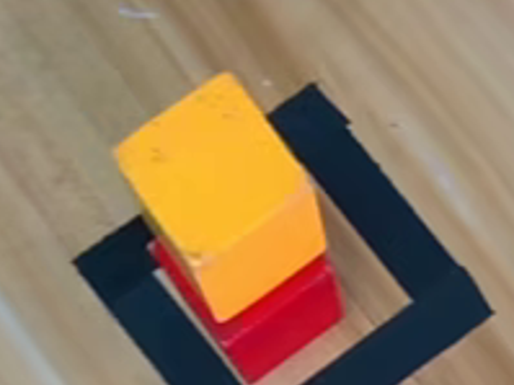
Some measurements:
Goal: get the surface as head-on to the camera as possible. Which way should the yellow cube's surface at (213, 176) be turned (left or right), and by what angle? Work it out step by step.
Normal (right, down, forward): (-0.17, -0.45, -0.88)
Result: Turn it 13° right
